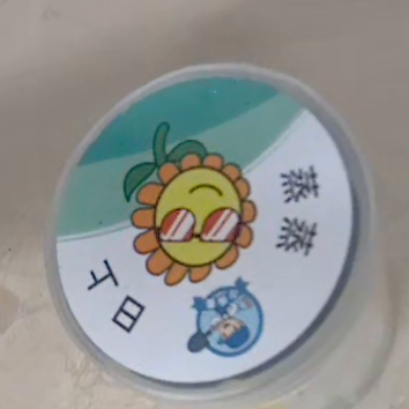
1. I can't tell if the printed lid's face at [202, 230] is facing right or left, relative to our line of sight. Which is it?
Left
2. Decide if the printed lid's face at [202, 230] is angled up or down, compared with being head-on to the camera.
Up
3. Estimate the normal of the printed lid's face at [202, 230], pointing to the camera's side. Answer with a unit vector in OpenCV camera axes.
[-0.28, -0.35, -0.89]
